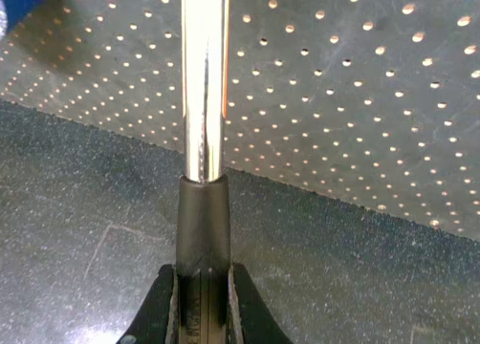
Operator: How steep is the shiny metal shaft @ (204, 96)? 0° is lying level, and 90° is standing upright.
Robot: 44°
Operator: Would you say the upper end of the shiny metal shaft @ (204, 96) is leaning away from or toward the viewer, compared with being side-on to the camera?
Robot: toward the viewer
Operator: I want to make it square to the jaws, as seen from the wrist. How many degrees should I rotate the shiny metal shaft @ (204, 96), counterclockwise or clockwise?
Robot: 0°
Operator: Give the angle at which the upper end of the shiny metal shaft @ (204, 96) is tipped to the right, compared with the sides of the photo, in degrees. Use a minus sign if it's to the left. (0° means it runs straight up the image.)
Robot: 1
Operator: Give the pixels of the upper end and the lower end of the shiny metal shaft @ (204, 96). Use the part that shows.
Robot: (207, 0) and (202, 181)
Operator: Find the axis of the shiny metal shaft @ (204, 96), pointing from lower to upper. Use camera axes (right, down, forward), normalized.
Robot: (0.06, -0.93, -0.36)
